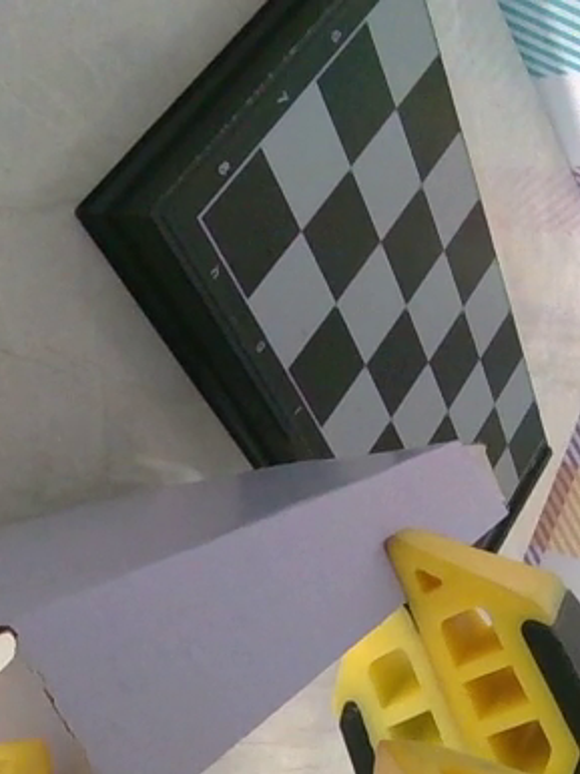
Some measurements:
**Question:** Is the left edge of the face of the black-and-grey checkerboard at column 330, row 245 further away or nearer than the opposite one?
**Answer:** Nearer

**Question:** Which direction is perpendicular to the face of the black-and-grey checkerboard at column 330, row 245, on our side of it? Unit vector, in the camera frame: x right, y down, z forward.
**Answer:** x=0.76, y=0.16, z=-0.63

